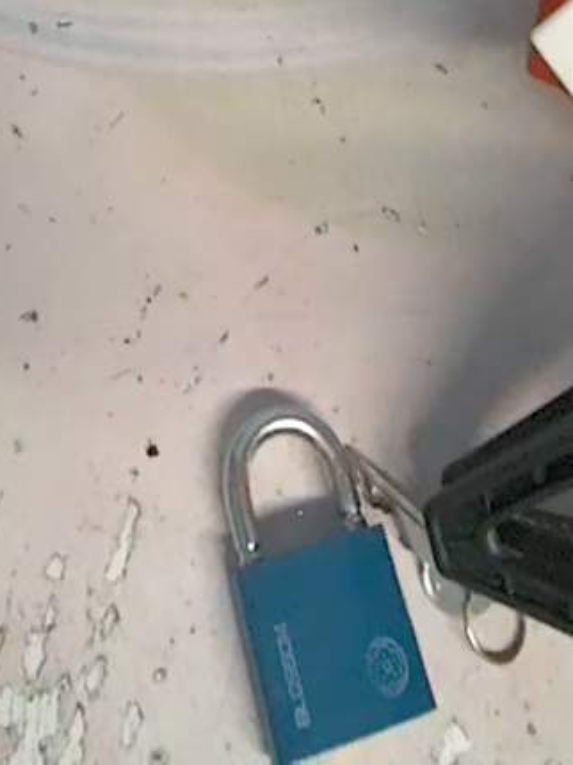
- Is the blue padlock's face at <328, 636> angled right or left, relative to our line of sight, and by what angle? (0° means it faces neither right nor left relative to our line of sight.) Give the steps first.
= Normal (right, down, forward): x=0.28, y=-0.22, z=-0.93
Result: 18 deg right
